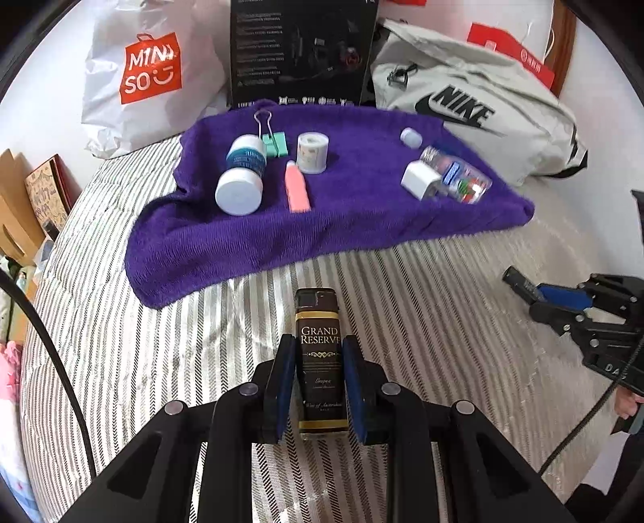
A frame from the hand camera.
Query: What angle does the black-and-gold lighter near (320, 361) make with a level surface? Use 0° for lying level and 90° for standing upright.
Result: 1°
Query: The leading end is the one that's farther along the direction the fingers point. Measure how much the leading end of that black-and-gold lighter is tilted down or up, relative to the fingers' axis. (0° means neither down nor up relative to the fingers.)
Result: 43° up
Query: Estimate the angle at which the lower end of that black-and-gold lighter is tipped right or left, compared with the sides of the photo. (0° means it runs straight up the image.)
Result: 3° right
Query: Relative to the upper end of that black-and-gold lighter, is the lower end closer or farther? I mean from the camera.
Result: closer
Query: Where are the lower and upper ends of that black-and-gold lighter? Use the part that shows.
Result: (323, 433) and (316, 287)
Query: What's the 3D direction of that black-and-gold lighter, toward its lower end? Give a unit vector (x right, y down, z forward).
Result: (0.05, 0.81, -0.58)
